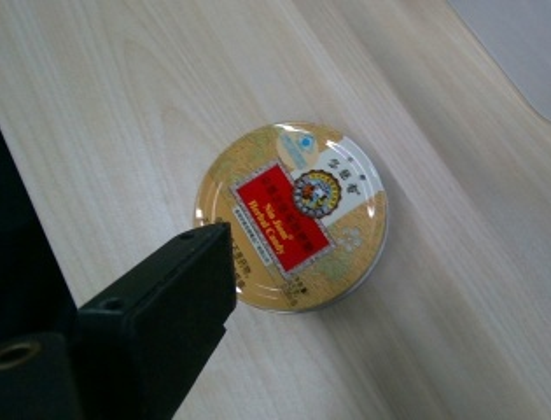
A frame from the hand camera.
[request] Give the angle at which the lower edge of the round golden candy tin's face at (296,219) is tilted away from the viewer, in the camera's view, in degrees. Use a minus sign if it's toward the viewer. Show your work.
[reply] Normal (right, down, forward): x=-0.25, y=-0.24, z=-0.94
Result: -12
